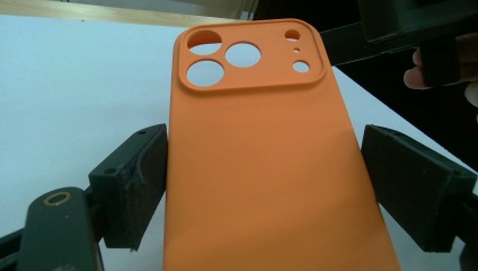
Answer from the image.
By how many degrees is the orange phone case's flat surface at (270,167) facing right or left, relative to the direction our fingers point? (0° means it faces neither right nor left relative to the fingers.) left by 1°
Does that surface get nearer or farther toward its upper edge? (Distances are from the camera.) farther
